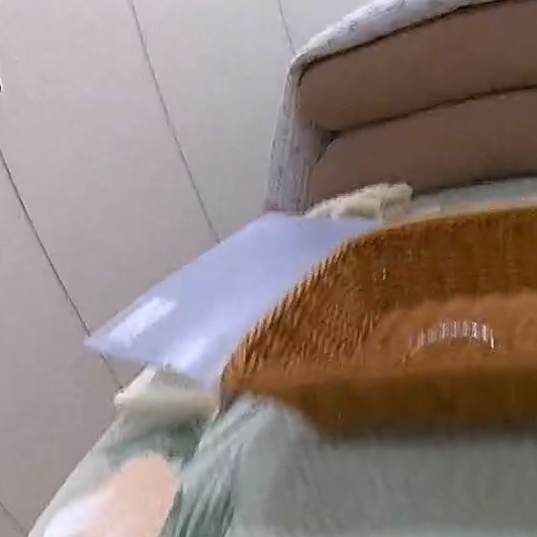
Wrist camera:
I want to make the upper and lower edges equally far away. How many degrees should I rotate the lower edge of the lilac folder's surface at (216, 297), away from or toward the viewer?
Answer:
turn it 62° away from the viewer
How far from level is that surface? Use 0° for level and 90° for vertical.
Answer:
17°
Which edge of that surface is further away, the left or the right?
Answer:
the left edge
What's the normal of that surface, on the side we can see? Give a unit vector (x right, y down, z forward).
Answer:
x=-0.18, y=-0.88, z=-0.43
